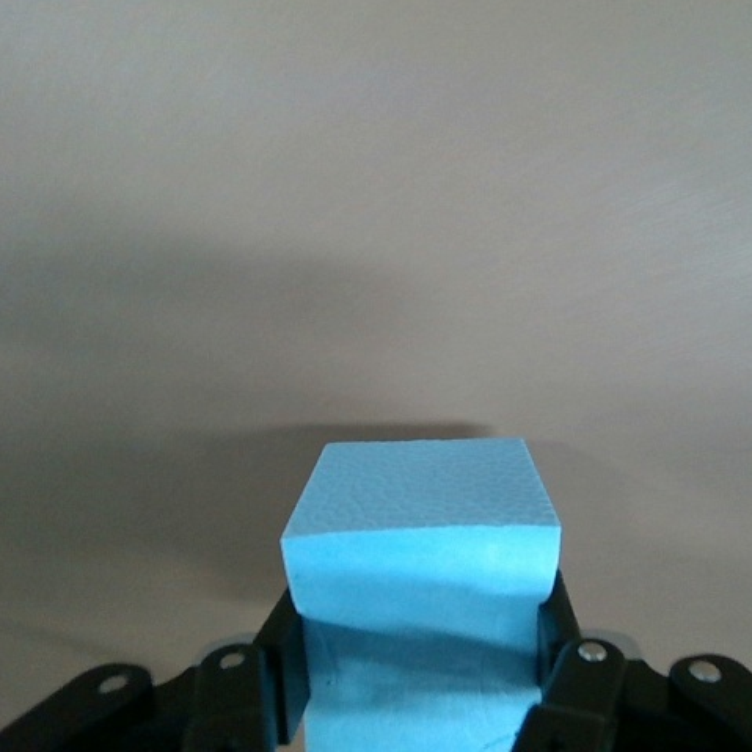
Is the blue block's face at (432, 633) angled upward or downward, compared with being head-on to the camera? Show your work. Normal (right, down, forward): [-0.09, 0.25, -0.96]
Result: Downward.
